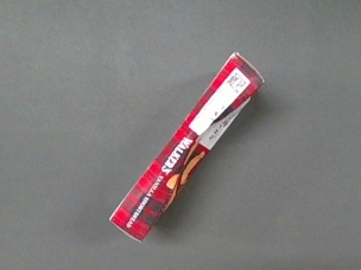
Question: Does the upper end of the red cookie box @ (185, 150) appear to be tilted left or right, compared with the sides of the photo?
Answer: Right.

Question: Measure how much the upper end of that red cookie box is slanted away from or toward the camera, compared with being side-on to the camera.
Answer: Toward by 5 degrees.

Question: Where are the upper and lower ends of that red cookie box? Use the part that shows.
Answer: (250, 63) and (123, 232)

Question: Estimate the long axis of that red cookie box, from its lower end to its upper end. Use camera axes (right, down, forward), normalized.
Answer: x=0.61, y=-0.79, z=-0.07

